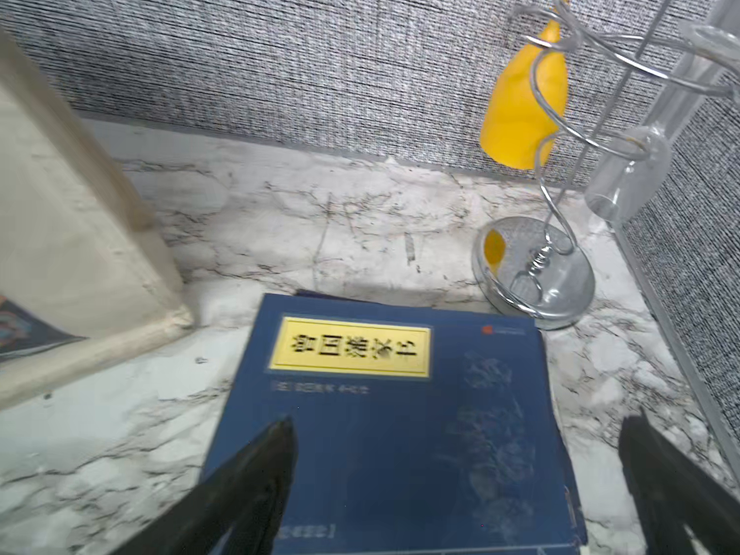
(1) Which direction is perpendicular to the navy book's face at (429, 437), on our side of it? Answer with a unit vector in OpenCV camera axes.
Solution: x=0.01, y=-0.46, z=-0.89
